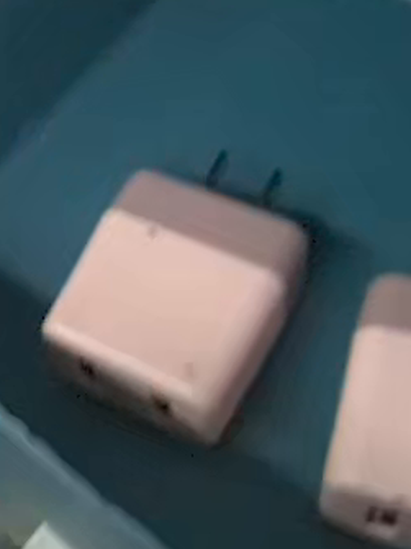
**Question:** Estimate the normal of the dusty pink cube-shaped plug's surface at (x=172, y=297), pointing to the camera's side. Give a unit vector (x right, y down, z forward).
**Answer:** [-0.04, -0.45, -0.89]

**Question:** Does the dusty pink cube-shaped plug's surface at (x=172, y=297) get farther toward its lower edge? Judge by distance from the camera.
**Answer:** no

